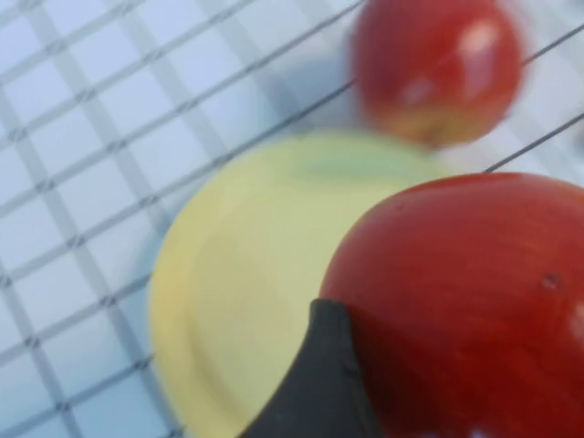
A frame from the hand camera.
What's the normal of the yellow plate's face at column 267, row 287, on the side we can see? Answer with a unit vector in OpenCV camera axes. (-0.13, -0.22, -0.97)
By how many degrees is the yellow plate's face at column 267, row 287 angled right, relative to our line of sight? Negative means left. -10
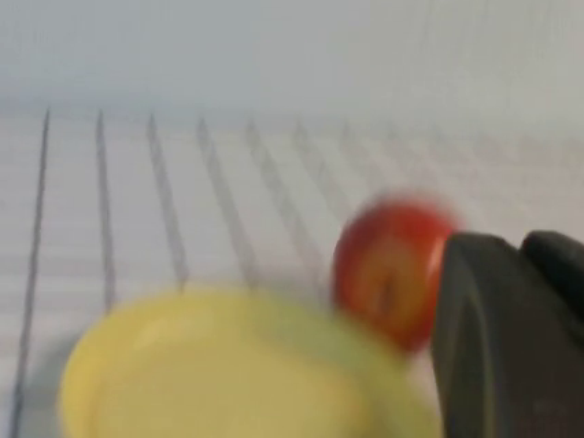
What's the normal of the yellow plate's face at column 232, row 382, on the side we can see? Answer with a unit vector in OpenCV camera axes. (0.18, -0.87, -0.46)
